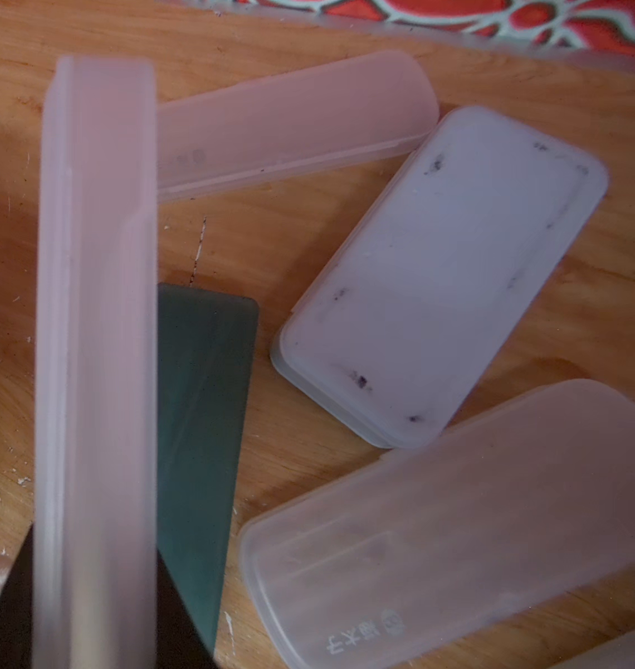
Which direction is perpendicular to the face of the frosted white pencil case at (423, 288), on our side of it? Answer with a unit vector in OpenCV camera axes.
(0.36, -0.26, -0.90)

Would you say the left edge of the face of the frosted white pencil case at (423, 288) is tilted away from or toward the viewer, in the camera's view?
toward the viewer

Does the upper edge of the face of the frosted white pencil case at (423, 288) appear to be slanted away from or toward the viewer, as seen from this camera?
away from the viewer

